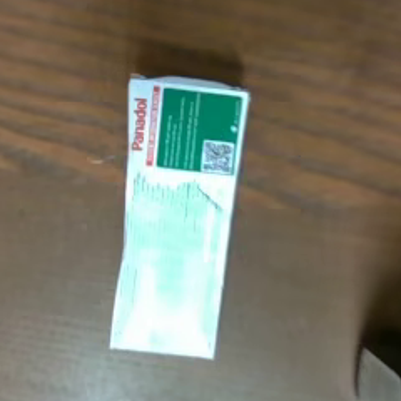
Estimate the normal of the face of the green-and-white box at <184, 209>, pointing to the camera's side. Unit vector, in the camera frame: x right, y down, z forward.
x=0.07, y=0.01, z=-1.00
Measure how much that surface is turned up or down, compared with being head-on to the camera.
2° down
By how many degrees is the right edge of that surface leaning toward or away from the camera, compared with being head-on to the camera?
3° away from the camera
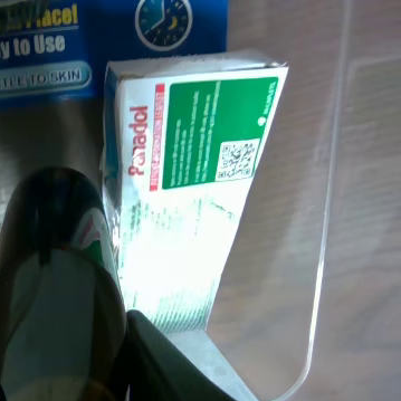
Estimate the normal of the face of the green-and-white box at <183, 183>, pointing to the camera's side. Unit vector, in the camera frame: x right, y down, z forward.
x=0.43, y=0.52, z=-0.74
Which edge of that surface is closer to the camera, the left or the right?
The left edge
